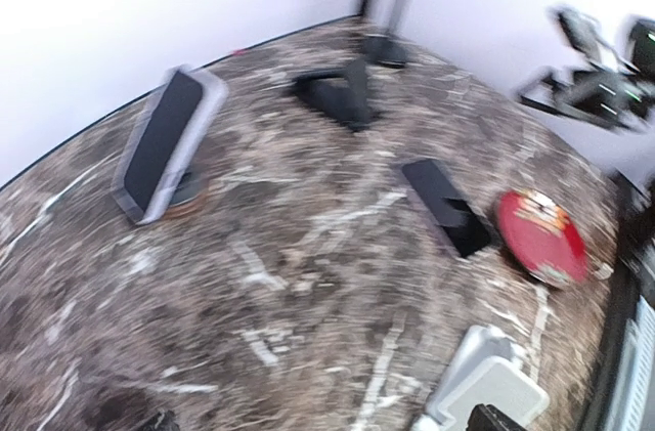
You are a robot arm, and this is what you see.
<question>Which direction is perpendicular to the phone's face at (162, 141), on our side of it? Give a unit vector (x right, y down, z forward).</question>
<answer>x=-0.39, y=-0.03, z=-0.92</answer>
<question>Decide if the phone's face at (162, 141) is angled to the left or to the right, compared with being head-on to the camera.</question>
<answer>left</answer>
